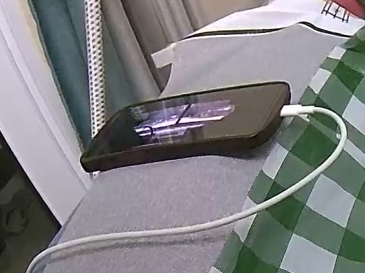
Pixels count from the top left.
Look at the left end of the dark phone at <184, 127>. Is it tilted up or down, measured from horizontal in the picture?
down

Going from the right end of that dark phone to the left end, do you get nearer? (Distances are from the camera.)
no

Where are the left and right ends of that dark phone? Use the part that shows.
<79, 152> and <292, 110>

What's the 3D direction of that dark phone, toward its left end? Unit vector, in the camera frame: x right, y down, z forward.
x=-0.89, y=0.12, z=0.43

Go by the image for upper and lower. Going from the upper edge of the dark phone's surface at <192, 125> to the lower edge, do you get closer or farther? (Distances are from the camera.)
closer

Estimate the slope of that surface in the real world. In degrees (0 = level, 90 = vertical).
7°

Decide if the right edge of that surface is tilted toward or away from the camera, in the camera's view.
toward

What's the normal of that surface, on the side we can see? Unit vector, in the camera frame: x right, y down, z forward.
x=-0.34, y=-0.82, z=-0.47

